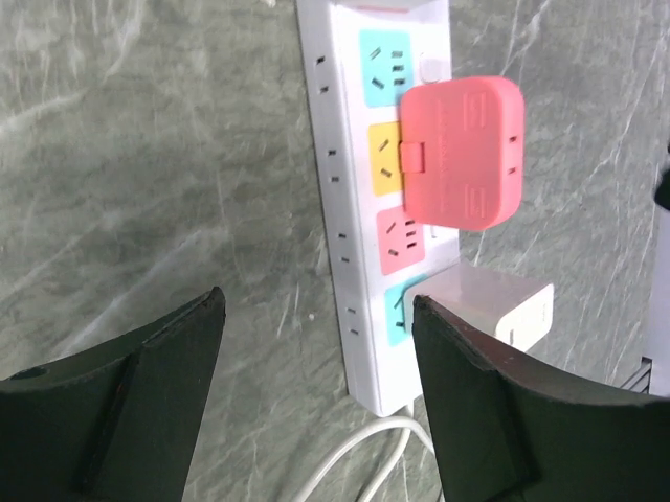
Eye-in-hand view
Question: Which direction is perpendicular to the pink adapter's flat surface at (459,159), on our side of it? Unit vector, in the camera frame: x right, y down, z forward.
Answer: x=-0.77, y=0.27, z=-0.58

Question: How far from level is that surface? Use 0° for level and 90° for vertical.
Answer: 88 deg.

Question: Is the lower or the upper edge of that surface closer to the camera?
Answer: Upper.

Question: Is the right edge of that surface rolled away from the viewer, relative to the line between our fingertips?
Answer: Nope.

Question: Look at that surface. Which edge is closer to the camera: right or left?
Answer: Right.

